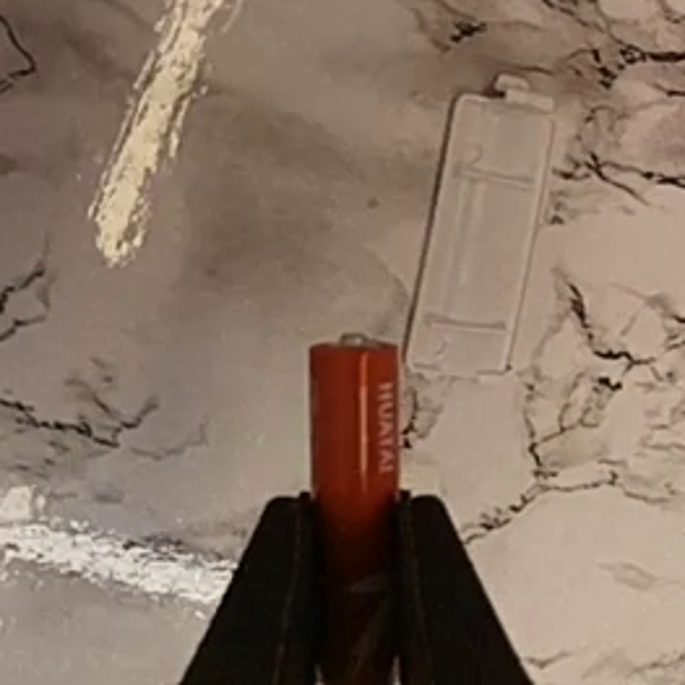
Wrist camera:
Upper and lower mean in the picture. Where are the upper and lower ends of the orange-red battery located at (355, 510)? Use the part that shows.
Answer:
(352, 337) and (358, 684)
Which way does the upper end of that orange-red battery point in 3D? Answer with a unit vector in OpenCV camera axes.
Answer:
[-0.02, -0.99, -0.15]
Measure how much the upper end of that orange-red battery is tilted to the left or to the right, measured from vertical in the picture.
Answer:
Left by 1 degree.
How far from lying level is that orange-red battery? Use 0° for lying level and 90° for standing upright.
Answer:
6 degrees.
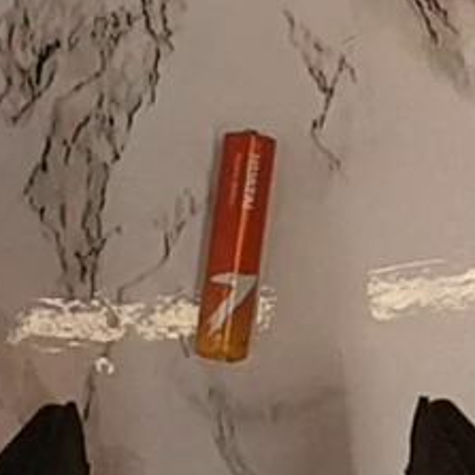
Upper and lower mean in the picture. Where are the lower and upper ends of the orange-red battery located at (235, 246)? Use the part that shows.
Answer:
(221, 361) and (249, 132)
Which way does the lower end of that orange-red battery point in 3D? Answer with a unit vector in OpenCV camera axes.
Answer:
[-0.12, 0.99, -0.03]
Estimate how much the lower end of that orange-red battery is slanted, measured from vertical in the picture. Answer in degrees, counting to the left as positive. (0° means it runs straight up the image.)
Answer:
7
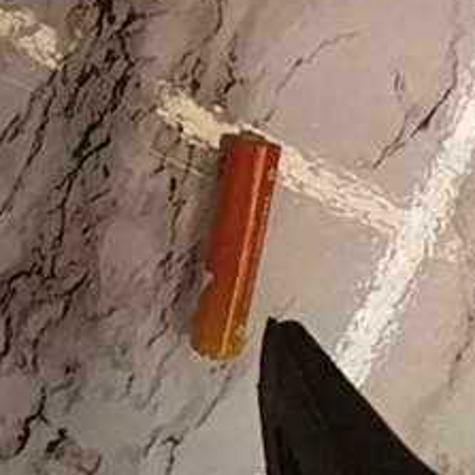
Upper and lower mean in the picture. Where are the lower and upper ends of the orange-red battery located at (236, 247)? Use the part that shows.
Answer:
(214, 359) and (255, 135)
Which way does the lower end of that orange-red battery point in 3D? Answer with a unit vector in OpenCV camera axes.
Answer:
[-0.16, 0.97, 0.16]
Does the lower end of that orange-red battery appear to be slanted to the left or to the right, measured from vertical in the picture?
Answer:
Left.
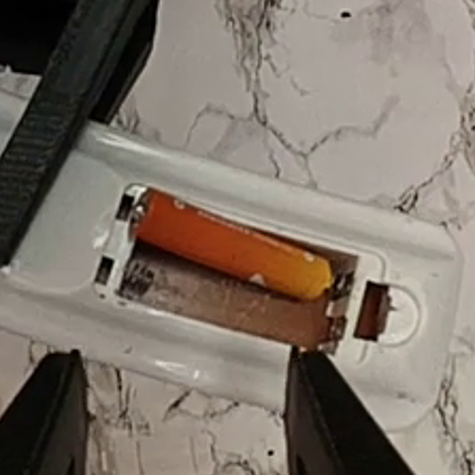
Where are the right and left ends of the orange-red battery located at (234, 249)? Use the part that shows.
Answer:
(330, 288) and (138, 208)
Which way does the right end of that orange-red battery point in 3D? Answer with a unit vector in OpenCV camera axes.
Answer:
[0.91, 0.39, 0.16]
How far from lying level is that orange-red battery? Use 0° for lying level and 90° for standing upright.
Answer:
32 degrees.
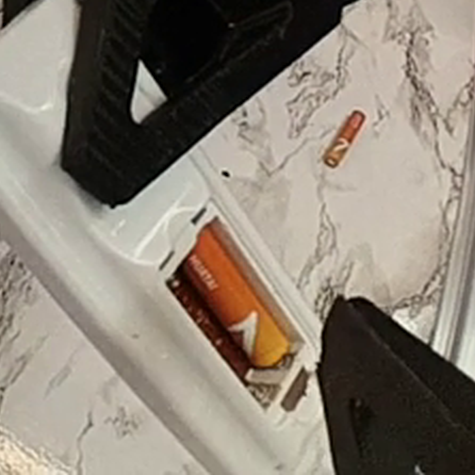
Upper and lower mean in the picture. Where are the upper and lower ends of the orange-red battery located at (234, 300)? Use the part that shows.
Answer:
(190, 238) and (279, 362)
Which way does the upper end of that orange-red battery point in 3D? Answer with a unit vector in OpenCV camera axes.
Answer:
[-0.50, -0.72, -0.48]
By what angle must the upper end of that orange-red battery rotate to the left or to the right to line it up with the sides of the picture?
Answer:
Turn it right by 36 degrees.
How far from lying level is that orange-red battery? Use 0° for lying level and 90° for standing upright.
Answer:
40 degrees.
